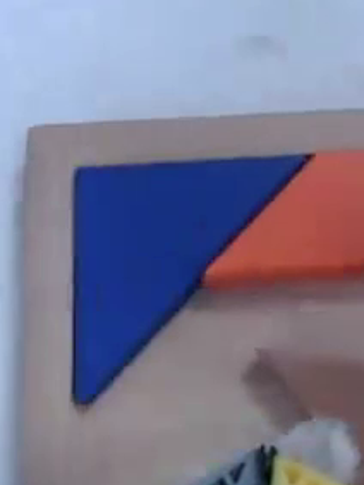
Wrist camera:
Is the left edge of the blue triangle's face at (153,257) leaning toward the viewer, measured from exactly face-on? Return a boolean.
False
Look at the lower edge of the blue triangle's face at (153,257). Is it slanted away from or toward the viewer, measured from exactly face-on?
Toward.
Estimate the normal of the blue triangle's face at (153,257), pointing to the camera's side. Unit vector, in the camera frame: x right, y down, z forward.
(-0.16, -0.29, -0.94)
